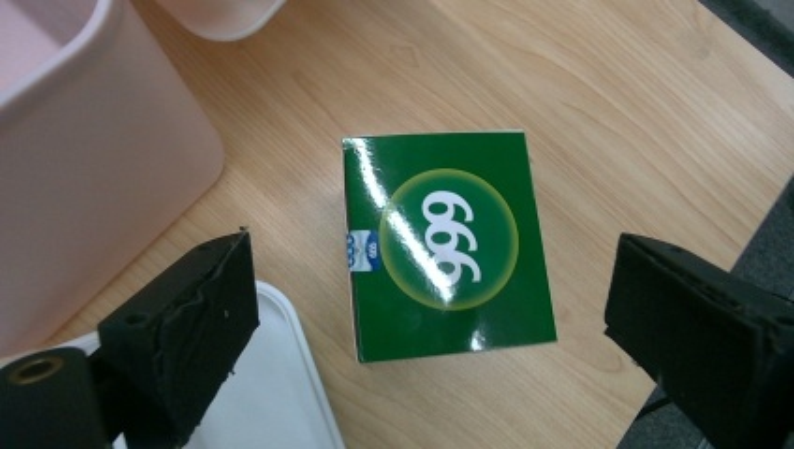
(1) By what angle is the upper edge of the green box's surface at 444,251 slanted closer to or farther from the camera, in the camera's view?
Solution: farther by 7°
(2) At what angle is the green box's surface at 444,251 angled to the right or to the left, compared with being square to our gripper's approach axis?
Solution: right by 7°
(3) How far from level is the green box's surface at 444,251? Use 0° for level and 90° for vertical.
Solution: 0°
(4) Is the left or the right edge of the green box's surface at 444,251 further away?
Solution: right
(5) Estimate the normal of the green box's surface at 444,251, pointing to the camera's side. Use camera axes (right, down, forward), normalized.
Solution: x=0.11, y=-0.18, z=-0.98
